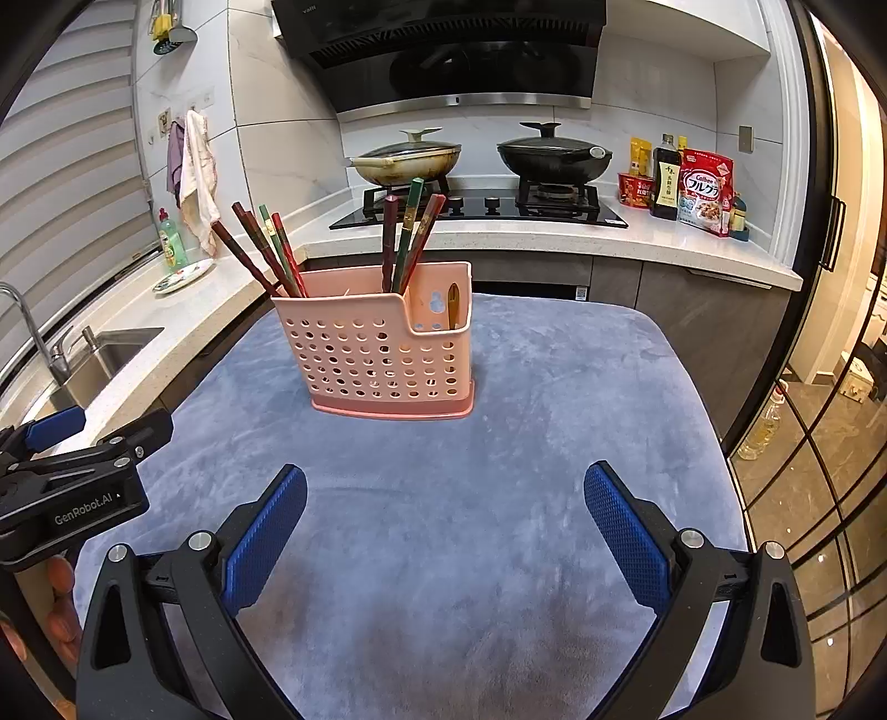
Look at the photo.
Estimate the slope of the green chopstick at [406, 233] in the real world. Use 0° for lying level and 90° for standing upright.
67 degrees.
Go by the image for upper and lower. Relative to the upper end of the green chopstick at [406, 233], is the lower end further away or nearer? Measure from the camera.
Further away.
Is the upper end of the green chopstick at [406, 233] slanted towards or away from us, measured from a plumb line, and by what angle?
Towards by 17 degrees.
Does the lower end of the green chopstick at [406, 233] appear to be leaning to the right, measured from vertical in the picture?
No.
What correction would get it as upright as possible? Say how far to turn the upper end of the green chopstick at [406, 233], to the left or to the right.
Turn it left by 16 degrees.
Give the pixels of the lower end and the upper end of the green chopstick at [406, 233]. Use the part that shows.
[395, 288] and [418, 177]
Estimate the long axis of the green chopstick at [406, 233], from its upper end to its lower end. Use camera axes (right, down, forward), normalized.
x=-0.23, y=0.59, z=0.77
